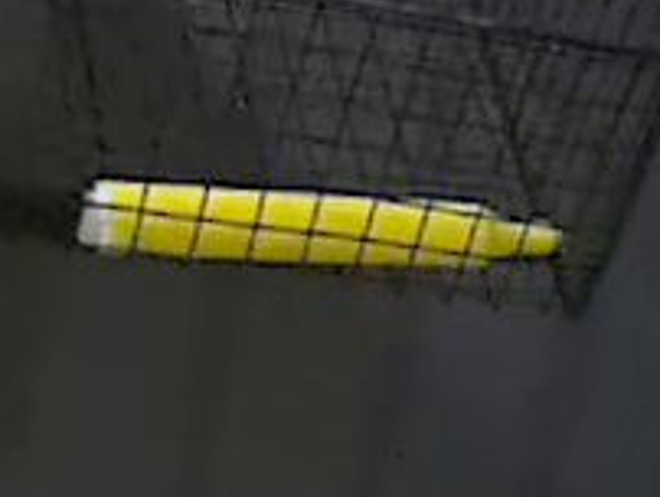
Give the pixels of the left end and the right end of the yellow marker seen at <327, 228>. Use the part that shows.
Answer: <76, 215> and <560, 239>
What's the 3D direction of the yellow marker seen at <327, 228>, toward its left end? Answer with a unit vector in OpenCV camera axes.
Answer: [-0.95, -0.01, -0.30]
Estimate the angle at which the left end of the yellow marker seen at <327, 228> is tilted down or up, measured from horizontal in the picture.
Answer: Up by 3°.
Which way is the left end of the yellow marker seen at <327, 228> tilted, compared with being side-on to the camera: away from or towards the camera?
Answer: Towards.
